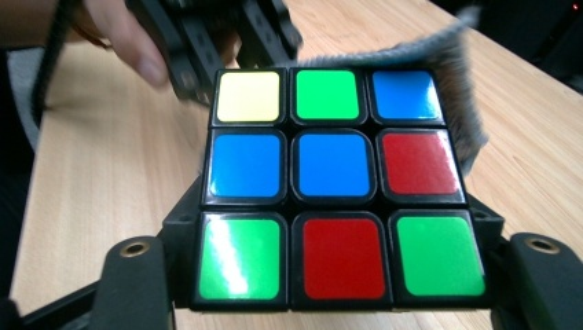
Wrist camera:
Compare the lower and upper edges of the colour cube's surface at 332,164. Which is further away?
the upper edge
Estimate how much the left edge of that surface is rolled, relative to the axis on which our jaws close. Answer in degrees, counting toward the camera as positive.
-2
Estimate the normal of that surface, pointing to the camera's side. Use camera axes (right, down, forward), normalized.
x=-0.02, y=-0.41, z=-0.91
